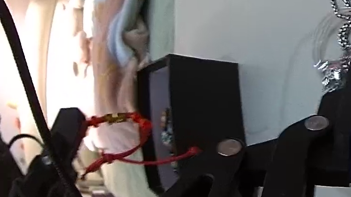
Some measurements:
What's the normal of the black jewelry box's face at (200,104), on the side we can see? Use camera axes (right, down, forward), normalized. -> [0.35, -0.06, -0.94]
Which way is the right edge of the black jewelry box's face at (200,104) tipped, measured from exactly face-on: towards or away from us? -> Away.
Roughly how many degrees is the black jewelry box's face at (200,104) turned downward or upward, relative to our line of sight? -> Up by 4 deg.
